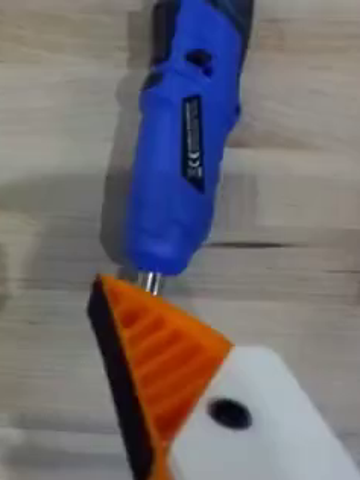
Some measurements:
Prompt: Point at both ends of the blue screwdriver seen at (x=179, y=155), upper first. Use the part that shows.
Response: (x=205, y=0) and (x=156, y=294)

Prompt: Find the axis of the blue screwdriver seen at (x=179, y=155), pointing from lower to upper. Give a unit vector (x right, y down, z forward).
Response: [0.14, -0.98, 0.11]

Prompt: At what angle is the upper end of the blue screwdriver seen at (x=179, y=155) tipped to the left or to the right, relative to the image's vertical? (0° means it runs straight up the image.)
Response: Right by 9 deg

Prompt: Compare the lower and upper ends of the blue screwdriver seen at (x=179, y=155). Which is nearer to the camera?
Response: Lower

